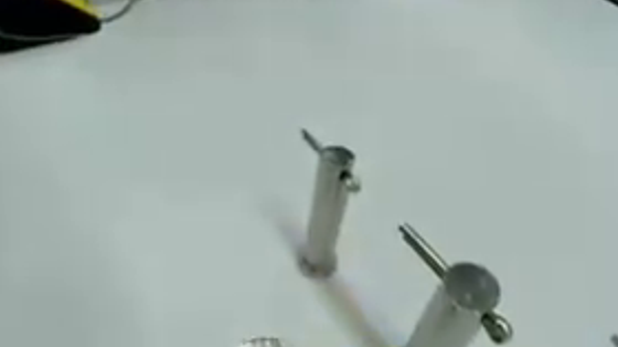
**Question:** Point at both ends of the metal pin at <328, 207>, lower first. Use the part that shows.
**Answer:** <313, 275> and <341, 138>

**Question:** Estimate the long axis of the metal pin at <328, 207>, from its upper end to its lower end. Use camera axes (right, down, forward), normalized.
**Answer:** (-0.12, 0.78, 0.61)

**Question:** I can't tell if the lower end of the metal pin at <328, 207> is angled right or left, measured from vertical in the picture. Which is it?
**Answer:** left

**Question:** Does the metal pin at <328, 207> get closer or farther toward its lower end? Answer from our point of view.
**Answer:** farther

